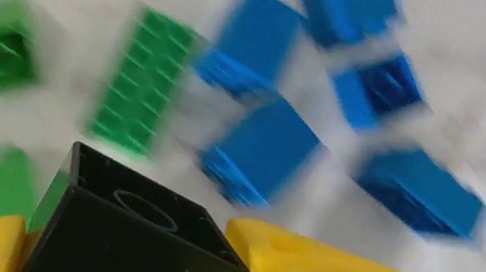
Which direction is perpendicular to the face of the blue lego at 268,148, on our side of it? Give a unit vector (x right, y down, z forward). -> x=0.40, y=-0.11, z=-0.91
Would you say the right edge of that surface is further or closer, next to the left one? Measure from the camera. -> further
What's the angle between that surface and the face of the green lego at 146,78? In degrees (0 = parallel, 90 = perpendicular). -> 4°
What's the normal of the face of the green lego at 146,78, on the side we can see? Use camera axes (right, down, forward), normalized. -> x=0.45, y=-0.08, z=-0.89
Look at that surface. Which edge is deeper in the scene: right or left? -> the right edge
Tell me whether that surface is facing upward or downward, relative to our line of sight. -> upward
